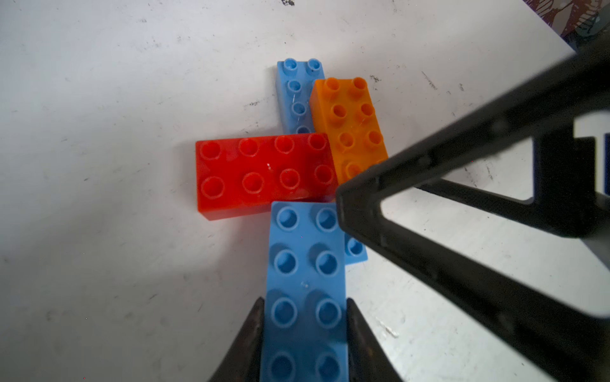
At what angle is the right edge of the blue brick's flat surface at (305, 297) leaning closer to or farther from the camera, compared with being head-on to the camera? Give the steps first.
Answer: Normal (right, down, forward): (0.08, -0.30, -0.95)
Result: farther from the camera by 5 degrees
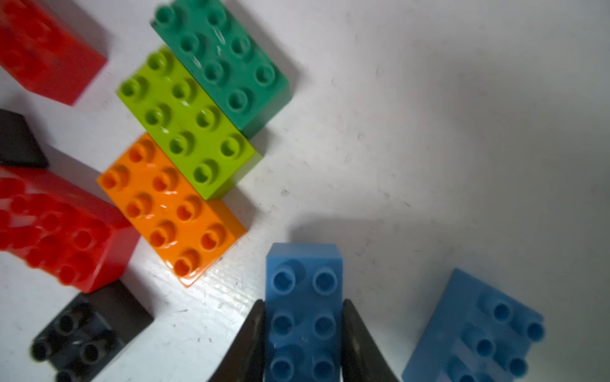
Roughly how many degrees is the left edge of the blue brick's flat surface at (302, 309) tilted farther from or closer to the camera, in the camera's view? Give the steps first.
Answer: Normal (right, down, forward): (0.02, -0.09, -1.00)
Result: closer to the camera by 1 degree
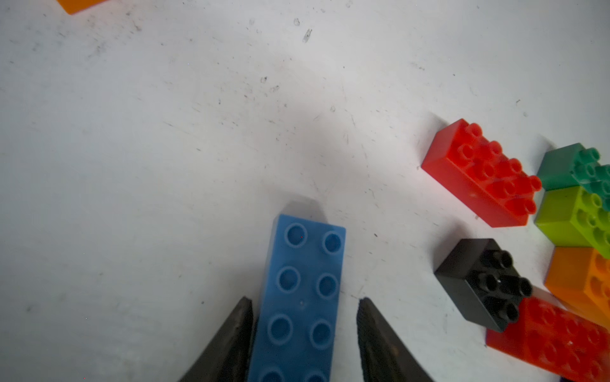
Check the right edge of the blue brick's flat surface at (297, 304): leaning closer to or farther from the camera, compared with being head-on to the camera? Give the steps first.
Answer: Normal (right, down, forward): (0.25, -0.24, -0.94)
Result: farther from the camera
